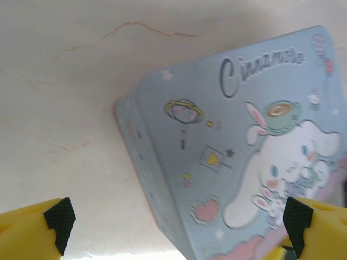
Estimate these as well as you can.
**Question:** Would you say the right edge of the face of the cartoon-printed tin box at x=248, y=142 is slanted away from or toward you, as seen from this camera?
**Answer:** away

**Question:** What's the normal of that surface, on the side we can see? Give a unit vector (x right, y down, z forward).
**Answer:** x=0.42, y=-0.02, z=-0.91

